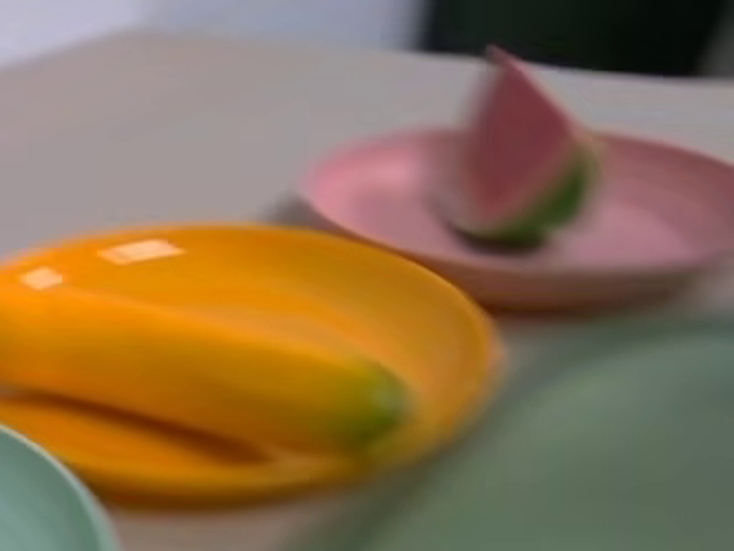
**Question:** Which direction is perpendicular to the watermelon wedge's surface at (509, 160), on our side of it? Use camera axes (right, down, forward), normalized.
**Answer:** [-0.76, -0.49, -0.43]

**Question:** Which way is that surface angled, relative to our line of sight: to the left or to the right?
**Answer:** To the left

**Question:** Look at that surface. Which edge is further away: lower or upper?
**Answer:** The upper edge

